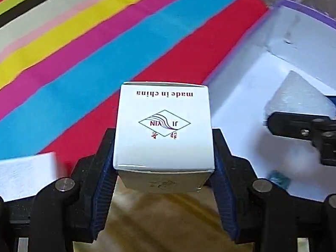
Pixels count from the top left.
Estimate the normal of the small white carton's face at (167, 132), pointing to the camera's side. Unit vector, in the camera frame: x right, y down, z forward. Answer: (0.03, -0.39, -0.92)
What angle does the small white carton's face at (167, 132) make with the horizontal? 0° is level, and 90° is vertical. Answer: 6 degrees
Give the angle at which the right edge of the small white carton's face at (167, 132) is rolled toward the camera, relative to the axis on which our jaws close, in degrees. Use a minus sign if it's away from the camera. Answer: 0
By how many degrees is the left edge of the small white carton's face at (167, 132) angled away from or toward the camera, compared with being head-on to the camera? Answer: 2 degrees toward
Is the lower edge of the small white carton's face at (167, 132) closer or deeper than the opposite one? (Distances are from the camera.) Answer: Closer
